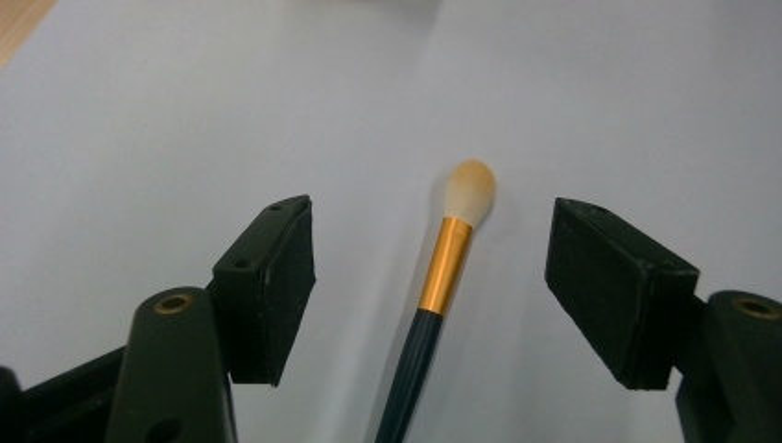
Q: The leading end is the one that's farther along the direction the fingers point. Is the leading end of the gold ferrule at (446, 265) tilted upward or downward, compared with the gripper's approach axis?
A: upward
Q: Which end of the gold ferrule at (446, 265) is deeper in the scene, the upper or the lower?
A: the upper end
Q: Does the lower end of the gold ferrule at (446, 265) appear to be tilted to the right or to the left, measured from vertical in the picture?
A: to the left
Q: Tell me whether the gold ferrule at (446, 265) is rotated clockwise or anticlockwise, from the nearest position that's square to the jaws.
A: clockwise
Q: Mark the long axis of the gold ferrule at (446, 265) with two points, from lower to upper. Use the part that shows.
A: (432, 312) and (460, 219)
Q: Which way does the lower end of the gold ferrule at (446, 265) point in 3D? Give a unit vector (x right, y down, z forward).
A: (-0.33, 0.87, -0.37)
